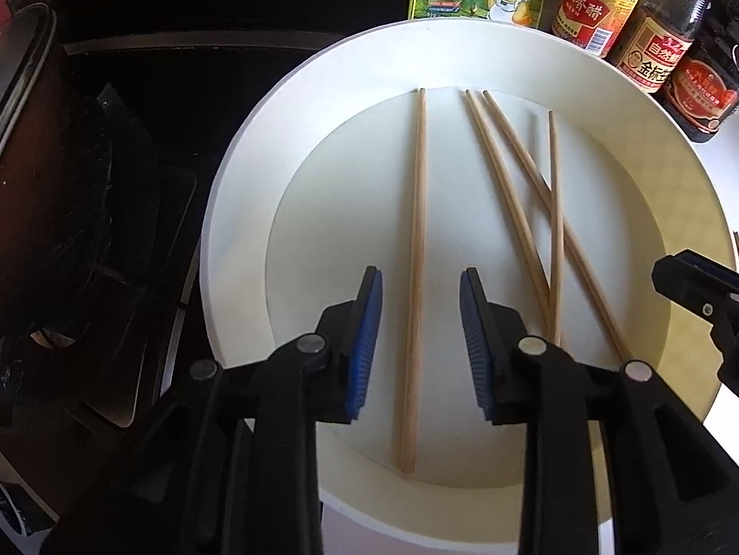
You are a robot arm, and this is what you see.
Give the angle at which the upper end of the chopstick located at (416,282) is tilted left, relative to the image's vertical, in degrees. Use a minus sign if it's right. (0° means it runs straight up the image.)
-2
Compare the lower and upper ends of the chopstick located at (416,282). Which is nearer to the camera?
The lower end.
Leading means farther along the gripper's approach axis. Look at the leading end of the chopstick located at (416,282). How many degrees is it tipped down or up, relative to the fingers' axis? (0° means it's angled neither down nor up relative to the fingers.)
45° up.
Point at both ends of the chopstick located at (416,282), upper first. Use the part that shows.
(424,88) and (408,473)
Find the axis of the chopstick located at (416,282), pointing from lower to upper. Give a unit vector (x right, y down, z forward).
[0.09, -0.96, 0.25]
